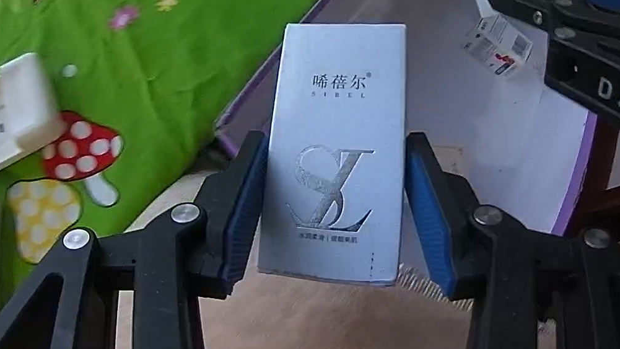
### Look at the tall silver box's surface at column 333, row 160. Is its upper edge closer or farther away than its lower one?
Farther away.

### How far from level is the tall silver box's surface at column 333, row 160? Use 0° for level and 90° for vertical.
17°.

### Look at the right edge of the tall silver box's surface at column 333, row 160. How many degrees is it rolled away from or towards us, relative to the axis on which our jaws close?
9° towards us.

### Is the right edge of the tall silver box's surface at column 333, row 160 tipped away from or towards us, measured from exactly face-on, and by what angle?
8° towards us.

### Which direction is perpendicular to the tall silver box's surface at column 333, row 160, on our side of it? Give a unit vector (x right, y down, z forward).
[-0.19, -0.17, -0.97]

